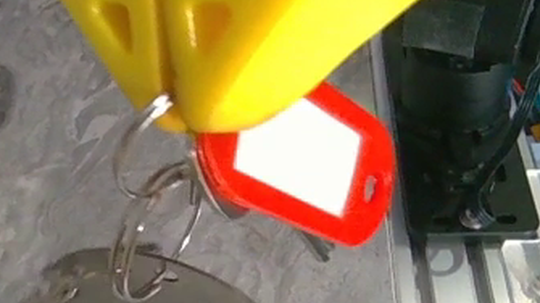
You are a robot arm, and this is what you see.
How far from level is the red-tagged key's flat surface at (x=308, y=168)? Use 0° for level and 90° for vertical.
64°.
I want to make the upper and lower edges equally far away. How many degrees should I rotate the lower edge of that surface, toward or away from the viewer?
Turn it toward the viewer by 3°.
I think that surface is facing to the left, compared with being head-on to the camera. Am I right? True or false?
False.
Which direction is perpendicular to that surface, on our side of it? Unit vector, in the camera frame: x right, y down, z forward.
x=0.76, y=0.01, z=-0.65
